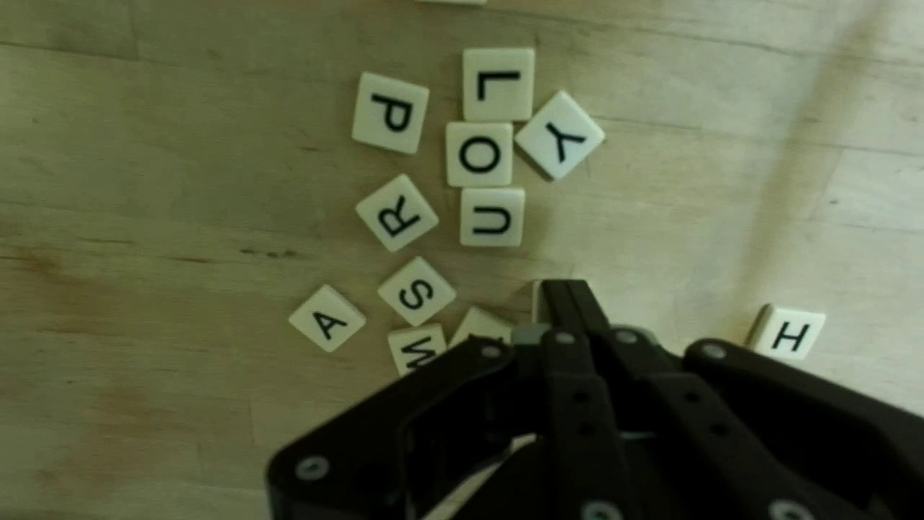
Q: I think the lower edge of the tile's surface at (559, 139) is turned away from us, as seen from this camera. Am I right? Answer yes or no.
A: yes
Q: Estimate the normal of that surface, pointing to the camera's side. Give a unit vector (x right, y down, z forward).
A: (-0.02, 0.42, -0.91)
